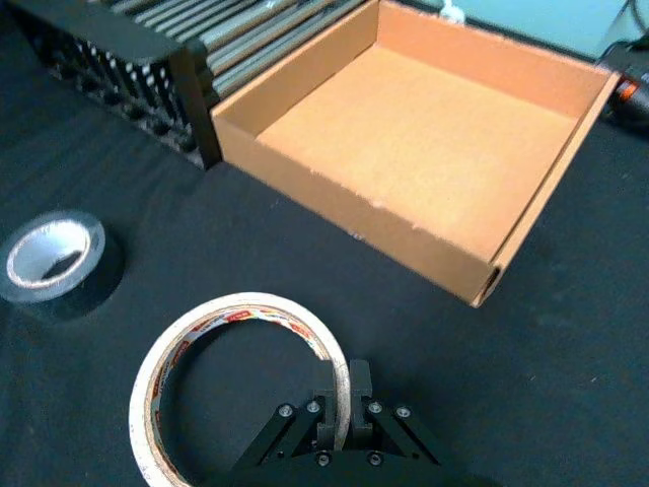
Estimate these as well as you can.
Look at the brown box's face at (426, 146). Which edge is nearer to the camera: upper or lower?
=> The lower edge
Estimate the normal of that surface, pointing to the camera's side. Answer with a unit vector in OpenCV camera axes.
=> [-0.03, -0.58, -0.81]
